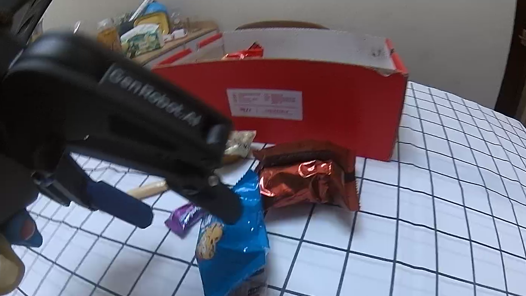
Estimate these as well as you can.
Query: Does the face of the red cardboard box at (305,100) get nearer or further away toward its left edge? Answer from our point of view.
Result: further away
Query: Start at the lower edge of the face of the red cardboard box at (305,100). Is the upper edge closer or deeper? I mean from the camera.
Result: closer
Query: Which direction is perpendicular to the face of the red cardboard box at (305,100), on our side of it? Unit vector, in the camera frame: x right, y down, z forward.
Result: (-0.29, 0.59, -0.76)
